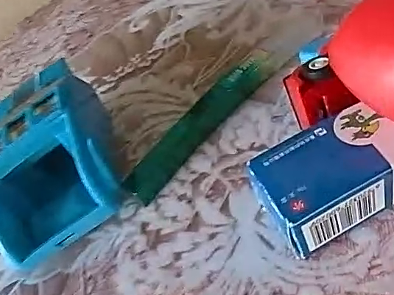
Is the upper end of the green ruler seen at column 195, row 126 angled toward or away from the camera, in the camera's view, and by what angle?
Away from the camera by 19°.
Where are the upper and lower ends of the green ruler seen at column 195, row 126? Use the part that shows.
column 261, row 62 and column 135, row 196
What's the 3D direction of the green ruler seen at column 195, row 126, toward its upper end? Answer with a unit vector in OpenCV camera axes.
[0.65, -0.71, 0.28]
